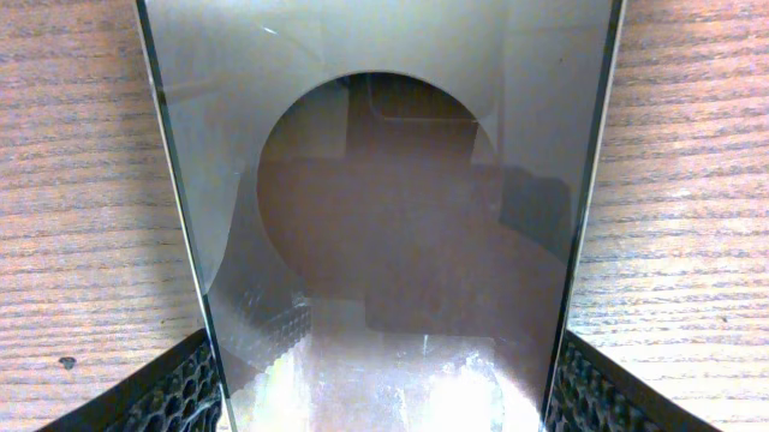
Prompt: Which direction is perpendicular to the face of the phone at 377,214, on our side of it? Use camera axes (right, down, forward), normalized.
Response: x=-0.02, y=0.33, z=-0.94

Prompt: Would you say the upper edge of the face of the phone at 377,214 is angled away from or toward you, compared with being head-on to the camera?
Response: toward me

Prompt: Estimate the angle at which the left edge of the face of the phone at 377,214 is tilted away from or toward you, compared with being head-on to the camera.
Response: away from me by 2 degrees

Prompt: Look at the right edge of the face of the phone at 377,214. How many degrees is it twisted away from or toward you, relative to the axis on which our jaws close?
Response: toward me by 1 degree

